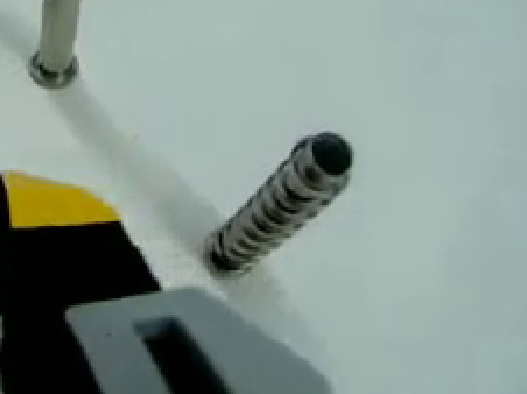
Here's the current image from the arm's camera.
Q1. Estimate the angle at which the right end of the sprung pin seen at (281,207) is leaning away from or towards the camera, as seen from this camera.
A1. towards by 54 degrees

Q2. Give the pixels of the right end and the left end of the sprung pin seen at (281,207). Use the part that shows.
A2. (346,141) and (210,266)

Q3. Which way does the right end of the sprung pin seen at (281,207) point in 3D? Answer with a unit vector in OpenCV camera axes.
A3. (0.44, -0.43, -0.79)

